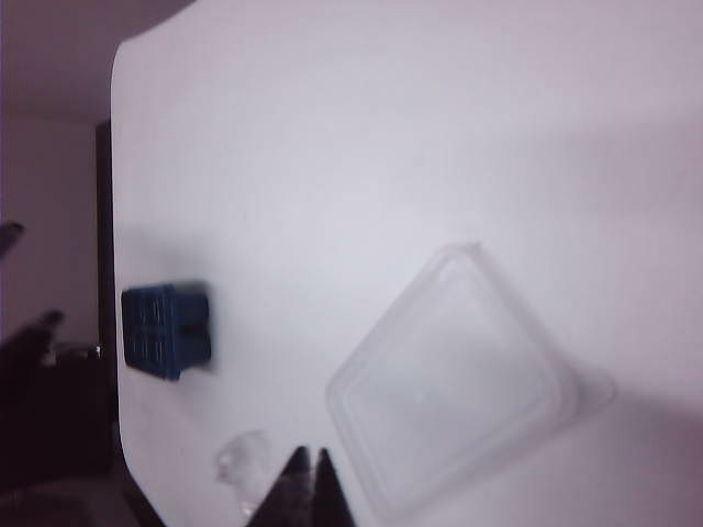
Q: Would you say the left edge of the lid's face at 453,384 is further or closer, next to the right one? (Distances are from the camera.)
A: further
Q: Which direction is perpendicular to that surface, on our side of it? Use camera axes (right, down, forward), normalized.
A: x=-0.79, y=0.03, z=-0.61
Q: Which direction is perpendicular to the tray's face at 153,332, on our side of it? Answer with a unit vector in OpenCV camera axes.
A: x=-0.75, y=0.05, z=-0.66
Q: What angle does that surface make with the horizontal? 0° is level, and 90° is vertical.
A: 4 deg
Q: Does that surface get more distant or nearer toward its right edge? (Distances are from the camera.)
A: nearer
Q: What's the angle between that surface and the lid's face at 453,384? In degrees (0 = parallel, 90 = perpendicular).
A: 4 deg
